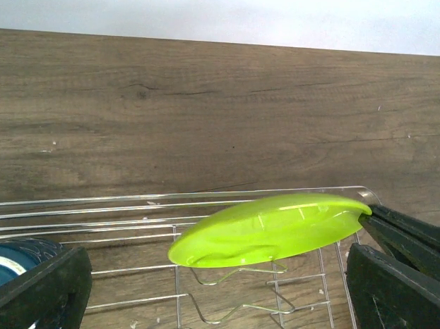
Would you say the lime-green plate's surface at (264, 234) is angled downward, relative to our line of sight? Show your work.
Normal (right, down, forward): [0.16, 0.82, -0.56]
Result: yes
